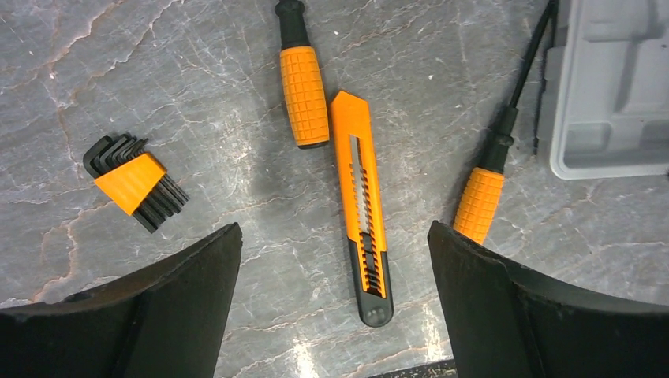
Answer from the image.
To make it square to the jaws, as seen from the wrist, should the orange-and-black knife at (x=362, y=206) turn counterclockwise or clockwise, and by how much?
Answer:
turn it clockwise by 9°
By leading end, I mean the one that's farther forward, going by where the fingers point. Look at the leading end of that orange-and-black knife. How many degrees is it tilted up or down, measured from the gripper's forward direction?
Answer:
up by 54°
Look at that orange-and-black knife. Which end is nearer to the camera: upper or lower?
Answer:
upper
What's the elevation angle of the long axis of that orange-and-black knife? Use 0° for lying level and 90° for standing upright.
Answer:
2°
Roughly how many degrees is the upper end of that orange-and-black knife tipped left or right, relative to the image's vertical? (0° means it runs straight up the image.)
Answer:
left by 7°
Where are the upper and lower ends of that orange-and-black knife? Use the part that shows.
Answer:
(x=347, y=90) and (x=377, y=326)
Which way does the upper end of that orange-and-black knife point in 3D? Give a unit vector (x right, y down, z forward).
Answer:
(-0.14, -0.96, -0.24)
